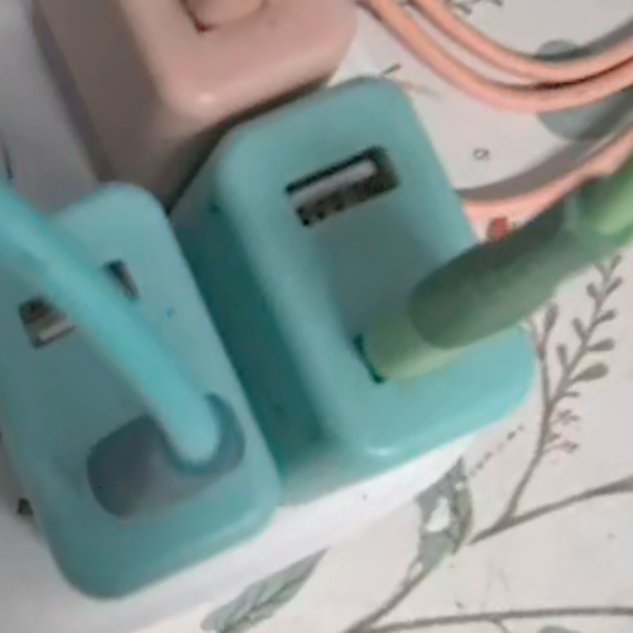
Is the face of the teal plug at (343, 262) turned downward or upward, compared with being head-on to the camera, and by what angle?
17° up
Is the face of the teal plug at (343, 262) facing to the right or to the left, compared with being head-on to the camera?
Right
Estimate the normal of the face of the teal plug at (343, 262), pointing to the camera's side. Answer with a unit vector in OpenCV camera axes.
x=0.33, y=-0.23, z=-0.92
